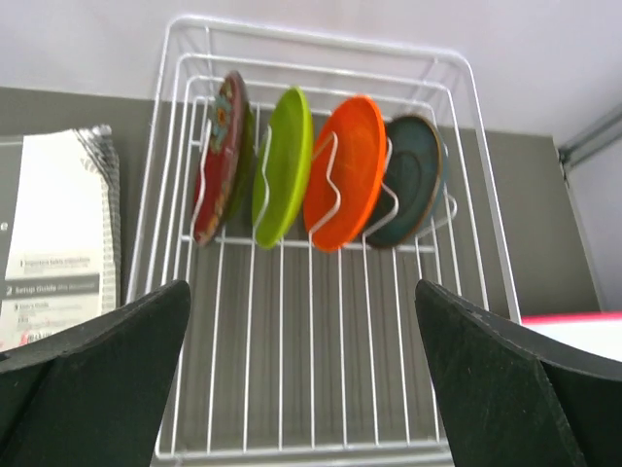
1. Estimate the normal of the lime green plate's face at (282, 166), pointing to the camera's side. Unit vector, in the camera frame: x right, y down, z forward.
x=-0.90, y=-0.12, z=-0.41
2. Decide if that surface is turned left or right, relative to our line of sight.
left
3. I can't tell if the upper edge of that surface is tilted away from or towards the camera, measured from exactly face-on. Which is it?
away from the camera
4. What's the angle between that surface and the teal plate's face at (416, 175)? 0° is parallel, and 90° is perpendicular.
16°
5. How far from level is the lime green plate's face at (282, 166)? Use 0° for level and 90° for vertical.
76°
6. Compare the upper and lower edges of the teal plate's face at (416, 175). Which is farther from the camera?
the upper edge
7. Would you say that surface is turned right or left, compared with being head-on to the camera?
left
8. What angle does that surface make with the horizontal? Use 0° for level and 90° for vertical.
61°
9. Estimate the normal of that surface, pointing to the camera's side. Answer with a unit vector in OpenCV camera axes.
x=-0.76, y=-0.25, z=-0.60
